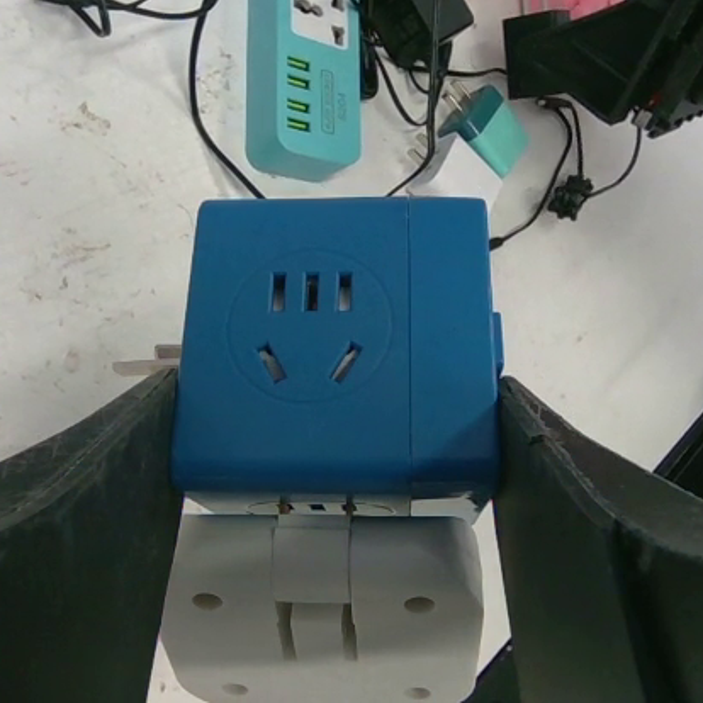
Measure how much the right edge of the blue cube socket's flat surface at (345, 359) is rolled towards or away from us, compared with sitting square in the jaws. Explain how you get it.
Normal (right, down, forward): (-0.05, -0.35, -0.93)
Line between the fingertips: (1.00, 0.01, -0.03)
Result: Towards by 1°
